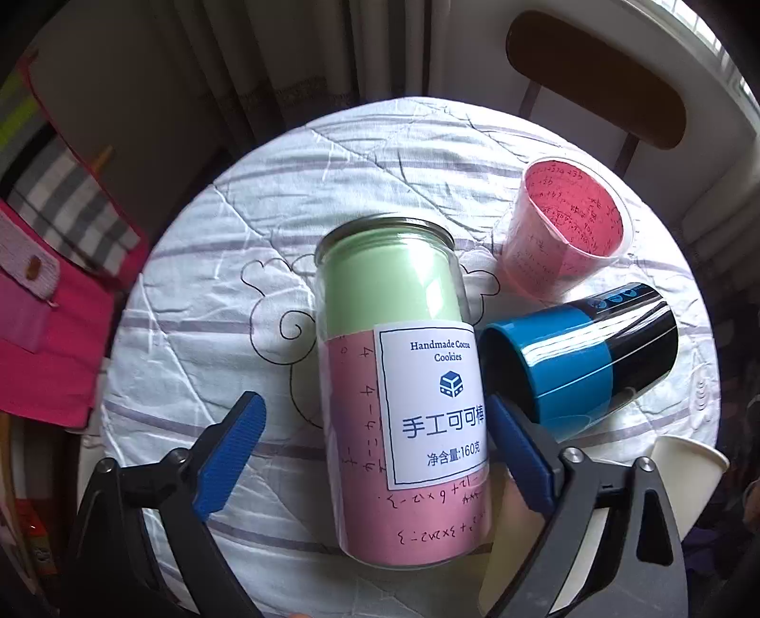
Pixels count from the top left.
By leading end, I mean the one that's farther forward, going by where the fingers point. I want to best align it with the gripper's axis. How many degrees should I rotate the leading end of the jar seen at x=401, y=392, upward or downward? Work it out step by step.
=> Ends: upper x=382, y=214; lower x=413, y=567
Axis, lower to upper (right, down, forward): (-0.08, -0.94, 0.33)
Fingers: (-0.03, -0.25, 0.97)
Result: turn it 56° downward
